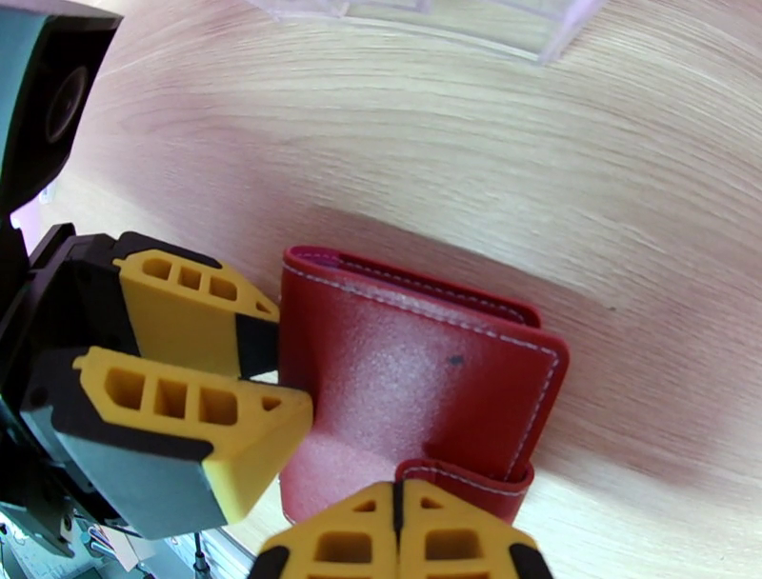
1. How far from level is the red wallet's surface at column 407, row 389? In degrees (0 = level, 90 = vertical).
4°
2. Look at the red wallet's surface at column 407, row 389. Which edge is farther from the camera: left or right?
Left
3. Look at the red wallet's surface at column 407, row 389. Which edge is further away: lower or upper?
Lower
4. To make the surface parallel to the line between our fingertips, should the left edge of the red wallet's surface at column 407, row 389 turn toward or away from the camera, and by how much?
Turn it 25° toward the camera
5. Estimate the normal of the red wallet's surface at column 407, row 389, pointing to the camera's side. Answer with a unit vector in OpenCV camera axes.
(-0.46, 0.23, -0.86)
